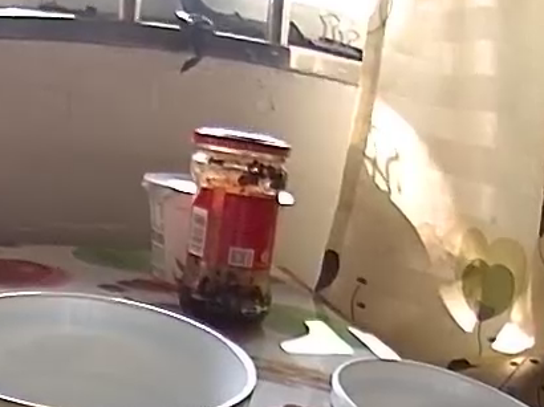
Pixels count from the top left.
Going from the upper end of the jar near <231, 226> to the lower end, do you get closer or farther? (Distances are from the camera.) Farther.
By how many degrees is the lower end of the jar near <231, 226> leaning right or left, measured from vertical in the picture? 8 deg left.
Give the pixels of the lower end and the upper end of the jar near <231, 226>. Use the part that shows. <216, 322> and <243, 129>
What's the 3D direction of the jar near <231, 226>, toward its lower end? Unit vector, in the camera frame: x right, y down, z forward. (-0.18, 0.97, 0.13)
